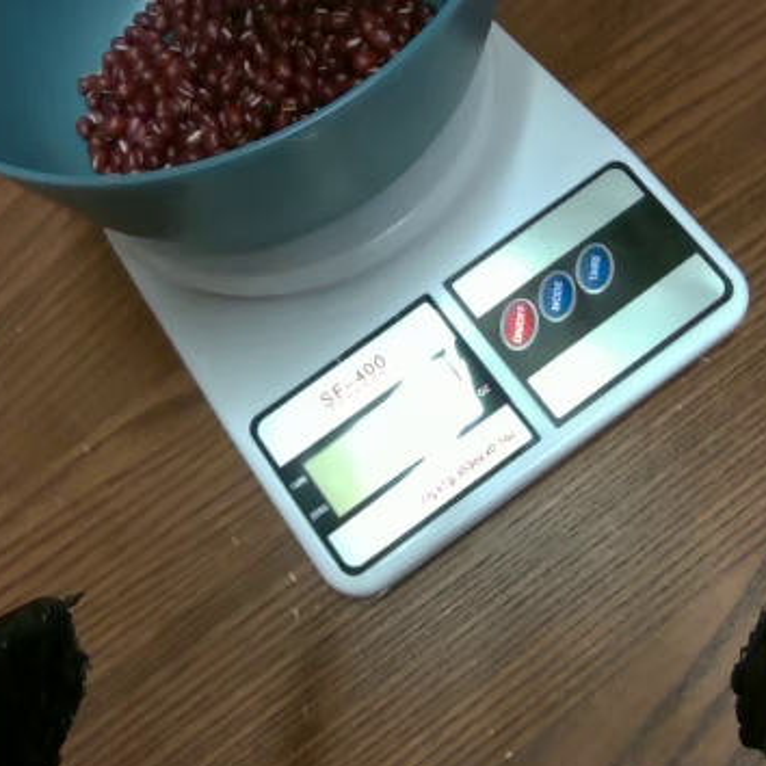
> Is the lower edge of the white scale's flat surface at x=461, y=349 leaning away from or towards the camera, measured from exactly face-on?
towards
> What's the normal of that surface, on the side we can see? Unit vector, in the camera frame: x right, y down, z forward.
(-0.15, -0.24, -0.96)
